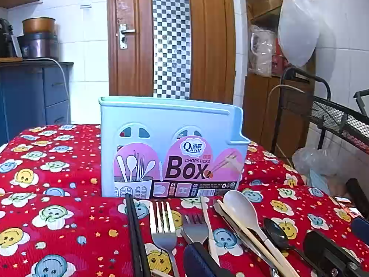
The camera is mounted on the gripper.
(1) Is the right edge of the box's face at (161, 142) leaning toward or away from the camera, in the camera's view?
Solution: Away.
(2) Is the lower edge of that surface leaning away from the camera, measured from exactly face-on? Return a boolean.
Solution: True
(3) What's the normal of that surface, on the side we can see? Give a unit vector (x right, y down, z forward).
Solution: (0.33, 0.28, -0.90)
